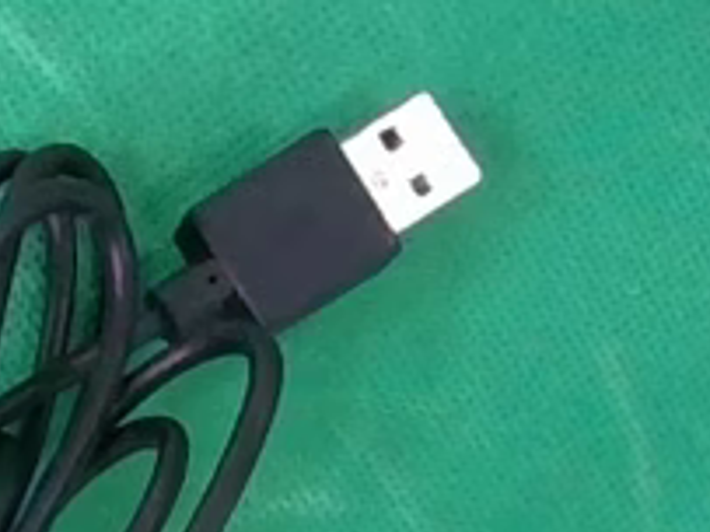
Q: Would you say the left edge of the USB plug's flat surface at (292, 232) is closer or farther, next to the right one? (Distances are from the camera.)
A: Closer.
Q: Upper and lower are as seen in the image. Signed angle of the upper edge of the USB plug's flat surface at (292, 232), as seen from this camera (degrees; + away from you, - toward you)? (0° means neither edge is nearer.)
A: 7
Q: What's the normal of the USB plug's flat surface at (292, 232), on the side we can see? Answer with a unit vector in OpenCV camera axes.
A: [0.42, -0.09, -0.90]
